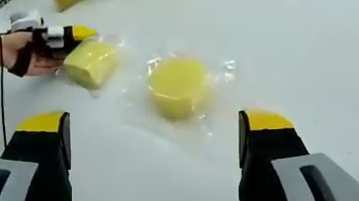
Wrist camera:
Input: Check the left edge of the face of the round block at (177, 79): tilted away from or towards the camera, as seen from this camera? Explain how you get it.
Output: Normal (right, down, forward): [-0.26, -0.51, -0.82]
Result: Away
